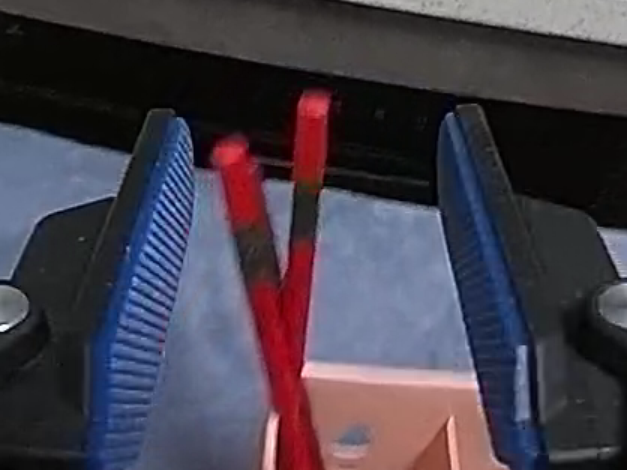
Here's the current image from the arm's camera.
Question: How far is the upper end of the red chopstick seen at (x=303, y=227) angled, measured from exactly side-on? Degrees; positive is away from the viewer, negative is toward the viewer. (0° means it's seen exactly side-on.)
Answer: -31

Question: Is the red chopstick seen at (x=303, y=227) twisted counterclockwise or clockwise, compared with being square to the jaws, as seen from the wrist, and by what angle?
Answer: CW by 4°

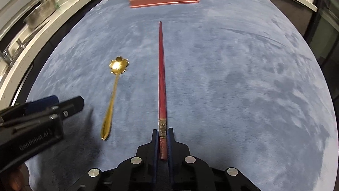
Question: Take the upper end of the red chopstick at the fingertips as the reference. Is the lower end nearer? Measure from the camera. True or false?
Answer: True

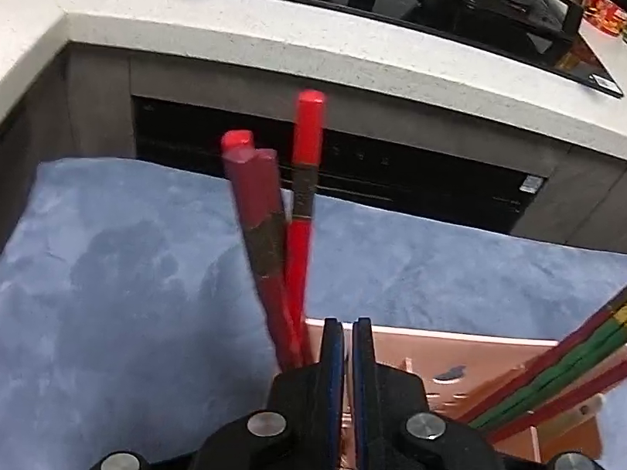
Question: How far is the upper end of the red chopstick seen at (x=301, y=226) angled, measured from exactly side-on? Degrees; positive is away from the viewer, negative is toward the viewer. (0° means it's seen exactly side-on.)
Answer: -28

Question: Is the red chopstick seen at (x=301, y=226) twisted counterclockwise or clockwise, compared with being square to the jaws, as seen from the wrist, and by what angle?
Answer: CW by 5°

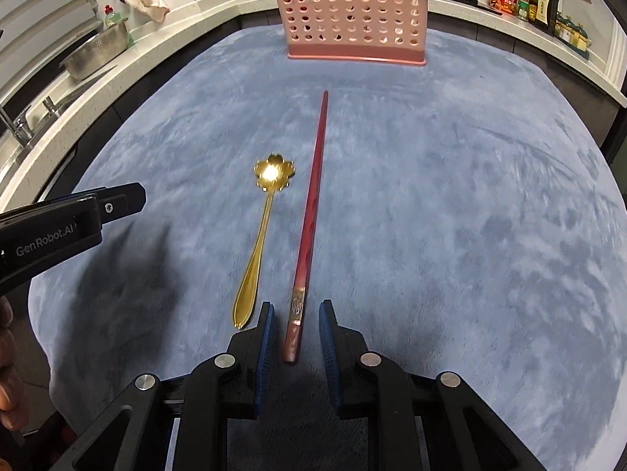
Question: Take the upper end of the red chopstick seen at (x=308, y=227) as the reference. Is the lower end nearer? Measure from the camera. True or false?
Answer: True

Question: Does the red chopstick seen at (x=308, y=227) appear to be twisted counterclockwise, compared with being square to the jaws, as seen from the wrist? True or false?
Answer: False

